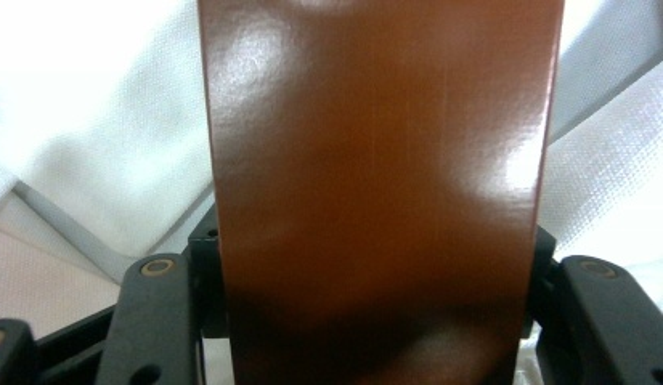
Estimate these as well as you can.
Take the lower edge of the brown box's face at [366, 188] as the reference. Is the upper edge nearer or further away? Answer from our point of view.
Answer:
nearer
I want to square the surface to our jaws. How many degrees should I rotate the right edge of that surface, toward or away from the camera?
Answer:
turn it away from the camera by 1°
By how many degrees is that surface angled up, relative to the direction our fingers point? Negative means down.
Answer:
5
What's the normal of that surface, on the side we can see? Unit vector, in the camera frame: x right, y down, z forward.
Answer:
x=0.00, y=0.22, z=-0.98
